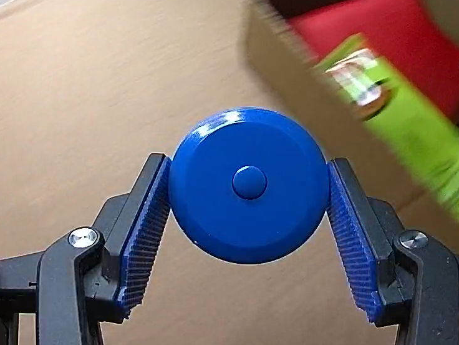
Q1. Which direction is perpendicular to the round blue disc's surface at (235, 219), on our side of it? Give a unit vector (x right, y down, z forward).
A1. [0.03, -0.13, -0.99]

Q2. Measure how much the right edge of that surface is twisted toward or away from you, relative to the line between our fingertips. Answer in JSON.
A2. {"direction": "away", "degrees": 4}

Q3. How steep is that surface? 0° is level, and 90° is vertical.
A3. 13 degrees.

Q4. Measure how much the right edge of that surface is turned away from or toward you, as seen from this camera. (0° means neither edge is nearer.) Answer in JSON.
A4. {"direction": "away", "degrees": 3}

